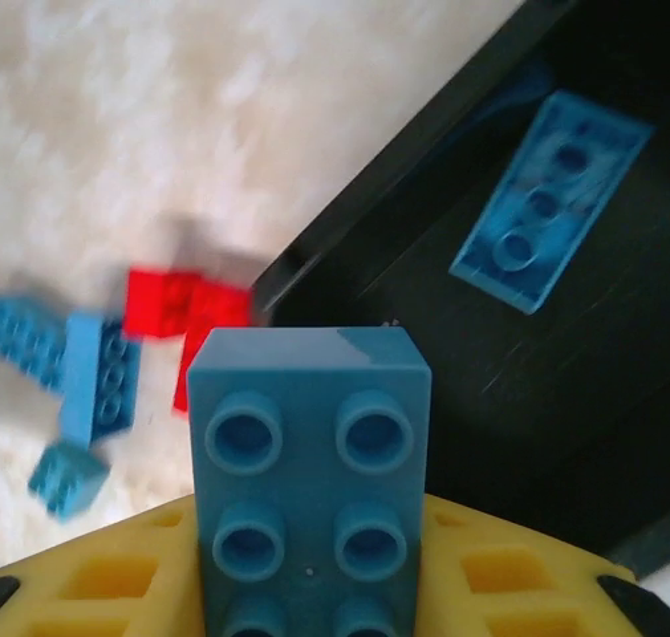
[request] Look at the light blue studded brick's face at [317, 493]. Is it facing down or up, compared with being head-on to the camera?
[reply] Down.
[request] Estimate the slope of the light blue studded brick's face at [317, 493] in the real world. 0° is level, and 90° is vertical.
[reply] 22 degrees.
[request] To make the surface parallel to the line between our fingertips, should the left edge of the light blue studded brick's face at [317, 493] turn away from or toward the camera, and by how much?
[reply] Turn it toward the camera by 2 degrees.
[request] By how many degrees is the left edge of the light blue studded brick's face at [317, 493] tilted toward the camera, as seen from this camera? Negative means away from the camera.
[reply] 0
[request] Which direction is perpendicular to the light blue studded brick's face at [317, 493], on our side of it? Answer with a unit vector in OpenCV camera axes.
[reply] (0.04, 0.18, -0.98)
